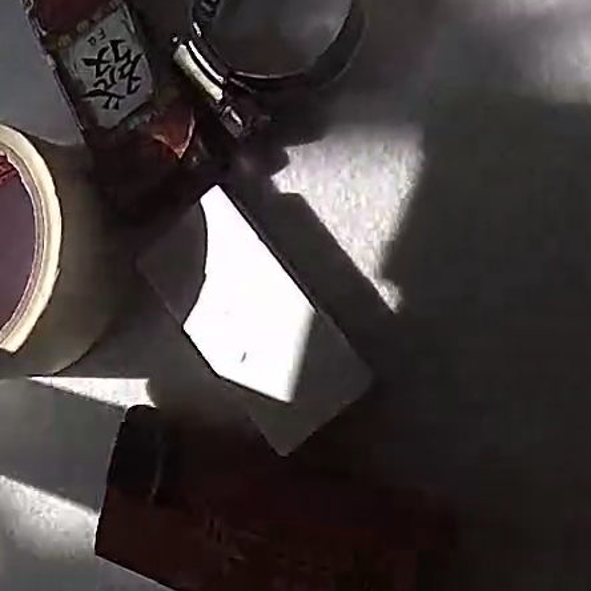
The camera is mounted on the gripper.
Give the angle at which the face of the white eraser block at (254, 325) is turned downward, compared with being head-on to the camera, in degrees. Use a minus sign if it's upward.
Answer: 0
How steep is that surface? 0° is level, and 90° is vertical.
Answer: 1°
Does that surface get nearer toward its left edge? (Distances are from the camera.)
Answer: Nope
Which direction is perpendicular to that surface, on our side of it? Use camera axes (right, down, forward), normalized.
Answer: (-0.29, -0.03, -0.96)
